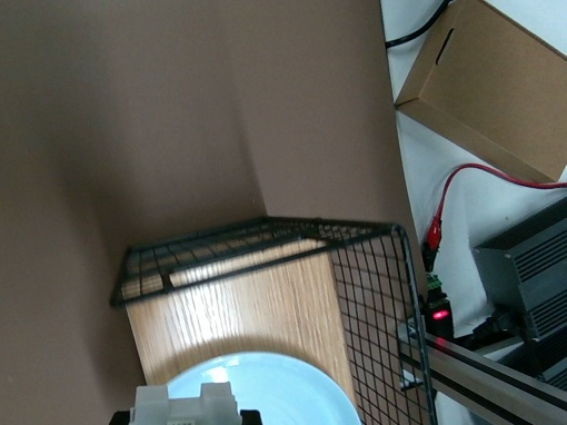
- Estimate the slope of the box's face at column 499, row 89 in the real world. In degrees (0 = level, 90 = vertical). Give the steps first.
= Normal (right, down, forward): x=0.32, y=0.02, z=-0.95
Up: x=0.32, y=0.02, z=-0.95
Result: 0°
